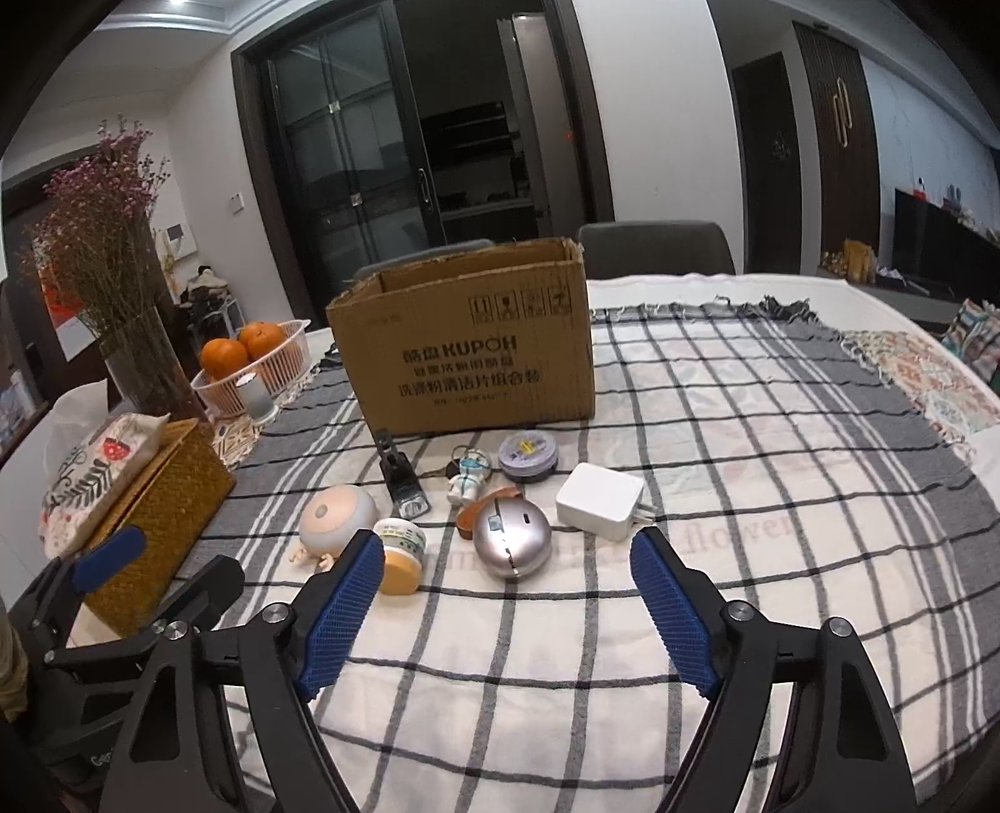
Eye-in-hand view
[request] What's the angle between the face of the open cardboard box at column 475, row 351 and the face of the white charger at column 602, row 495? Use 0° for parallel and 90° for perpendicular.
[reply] 90 deg
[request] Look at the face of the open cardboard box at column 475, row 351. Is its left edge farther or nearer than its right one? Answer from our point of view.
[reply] Farther
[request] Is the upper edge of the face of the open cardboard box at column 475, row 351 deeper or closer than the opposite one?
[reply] Closer
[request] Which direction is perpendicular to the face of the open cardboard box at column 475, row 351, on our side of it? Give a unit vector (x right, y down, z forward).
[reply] [-0.10, 0.55, -0.83]
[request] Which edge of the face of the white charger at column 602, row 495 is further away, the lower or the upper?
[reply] Upper
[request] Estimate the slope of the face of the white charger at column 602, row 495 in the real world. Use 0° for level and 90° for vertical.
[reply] 0 deg
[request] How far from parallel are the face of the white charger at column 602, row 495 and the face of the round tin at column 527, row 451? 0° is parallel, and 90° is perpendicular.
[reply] 2 deg
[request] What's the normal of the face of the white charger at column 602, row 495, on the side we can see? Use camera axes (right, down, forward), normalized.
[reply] [-0.19, -0.82, -0.53]
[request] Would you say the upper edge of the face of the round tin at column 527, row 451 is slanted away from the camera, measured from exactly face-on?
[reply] Yes
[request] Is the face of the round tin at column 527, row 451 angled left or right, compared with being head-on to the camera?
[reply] Left
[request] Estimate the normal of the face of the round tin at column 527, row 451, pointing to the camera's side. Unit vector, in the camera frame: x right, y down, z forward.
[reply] [-0.21, -0.83, -0.52]
